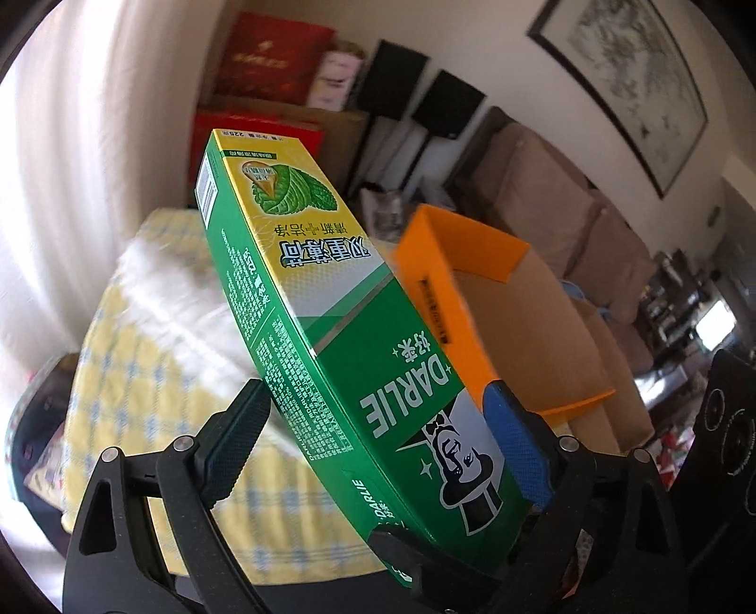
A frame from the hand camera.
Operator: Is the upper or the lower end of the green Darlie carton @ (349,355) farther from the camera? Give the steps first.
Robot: Ends: upper (222,126); lower (500,566)
Axis, lower to upper (right, down, forward): (-0.54, -0.81, 0.22)
Result: upper
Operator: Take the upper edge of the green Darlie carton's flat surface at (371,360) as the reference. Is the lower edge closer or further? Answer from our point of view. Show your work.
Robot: Normal (right, down, forward): (0.47, -0.50, -0.73)
Result: closer
